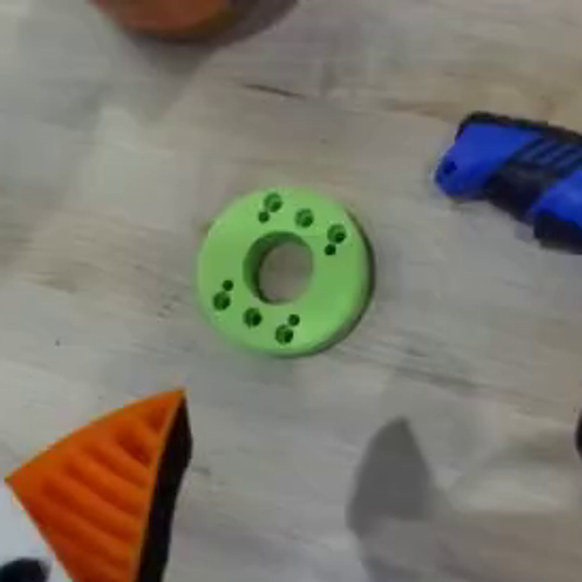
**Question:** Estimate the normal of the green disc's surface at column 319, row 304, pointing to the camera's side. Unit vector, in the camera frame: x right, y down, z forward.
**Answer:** [-0.27, -0.19, -0.94]

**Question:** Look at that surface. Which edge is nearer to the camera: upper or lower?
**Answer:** The lower edge

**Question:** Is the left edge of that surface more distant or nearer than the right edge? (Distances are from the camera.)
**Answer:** More distant

